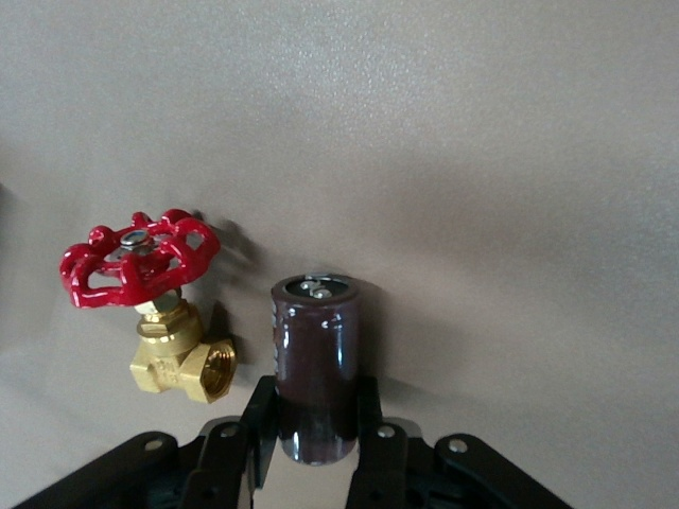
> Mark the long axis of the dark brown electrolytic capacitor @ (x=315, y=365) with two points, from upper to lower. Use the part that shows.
(x=311, y=275) and (x=320, y=464)
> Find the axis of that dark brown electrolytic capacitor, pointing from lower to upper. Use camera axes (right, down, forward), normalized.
[-0.02, -0.97, -0.23]
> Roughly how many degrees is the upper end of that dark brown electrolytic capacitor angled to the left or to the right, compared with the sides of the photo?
3° left.
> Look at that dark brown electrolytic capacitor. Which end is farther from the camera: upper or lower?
Lower.
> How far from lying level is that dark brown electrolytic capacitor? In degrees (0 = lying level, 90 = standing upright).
2°.
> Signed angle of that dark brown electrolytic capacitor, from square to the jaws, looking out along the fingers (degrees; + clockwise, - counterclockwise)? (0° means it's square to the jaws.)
0
